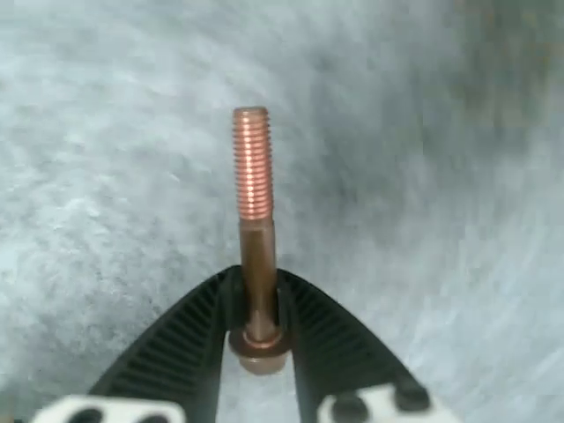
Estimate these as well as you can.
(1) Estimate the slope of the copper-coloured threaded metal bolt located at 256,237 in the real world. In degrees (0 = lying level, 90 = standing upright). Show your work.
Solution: Ends: lower 263,374; upper 249,107
Axis, upper to lower (right, down, forward): x=0.03, y=0.93, z=0.36
Up: x=0.05, y=0.40, z=-0.92
Result: 3°
